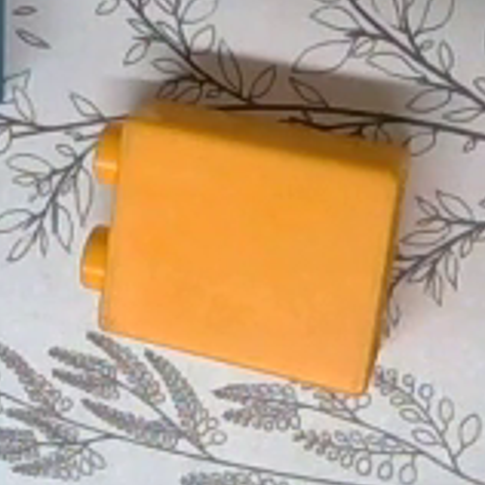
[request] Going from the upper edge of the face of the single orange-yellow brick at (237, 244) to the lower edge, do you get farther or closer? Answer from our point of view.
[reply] farther
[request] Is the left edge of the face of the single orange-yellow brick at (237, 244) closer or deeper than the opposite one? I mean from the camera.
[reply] deeper
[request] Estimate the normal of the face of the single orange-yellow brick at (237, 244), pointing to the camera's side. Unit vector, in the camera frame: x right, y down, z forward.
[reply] [-0.22, 0.28, -0.94]
